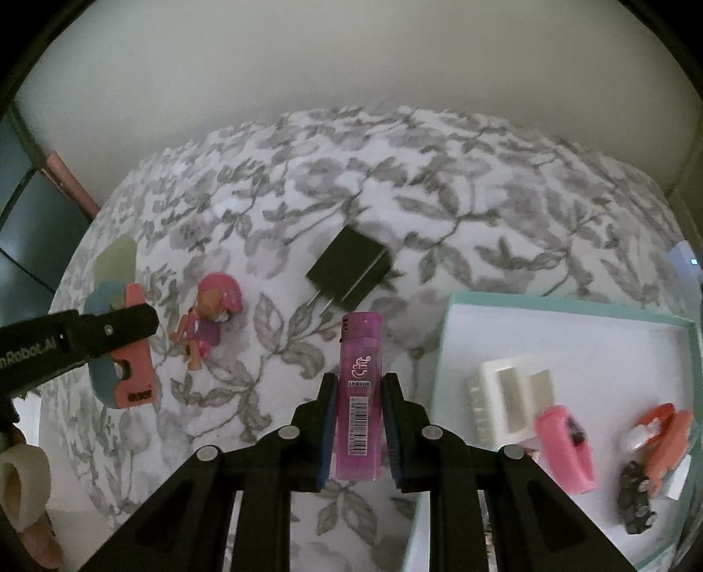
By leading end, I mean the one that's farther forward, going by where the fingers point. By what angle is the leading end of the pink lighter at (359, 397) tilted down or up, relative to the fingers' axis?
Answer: 55° up
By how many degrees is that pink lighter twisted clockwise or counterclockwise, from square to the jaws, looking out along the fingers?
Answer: 3° clockwise
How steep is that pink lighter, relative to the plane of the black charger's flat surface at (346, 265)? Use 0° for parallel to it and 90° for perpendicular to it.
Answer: 1°
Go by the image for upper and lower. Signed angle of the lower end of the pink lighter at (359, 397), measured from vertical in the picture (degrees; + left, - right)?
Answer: 3
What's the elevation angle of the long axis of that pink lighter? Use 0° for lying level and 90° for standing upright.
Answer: 3°
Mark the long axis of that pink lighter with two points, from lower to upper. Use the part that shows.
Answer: (355, 482) and (362, 311)
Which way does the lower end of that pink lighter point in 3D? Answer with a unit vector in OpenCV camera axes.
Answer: [-0.05, 0.90, -0.43]
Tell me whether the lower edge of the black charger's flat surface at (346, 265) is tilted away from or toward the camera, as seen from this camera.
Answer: toward
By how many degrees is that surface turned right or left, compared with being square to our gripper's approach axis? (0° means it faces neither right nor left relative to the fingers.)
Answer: 18° left
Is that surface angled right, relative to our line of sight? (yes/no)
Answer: no
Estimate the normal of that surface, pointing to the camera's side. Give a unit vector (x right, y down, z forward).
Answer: [-0.26, -0.41, -0.87]
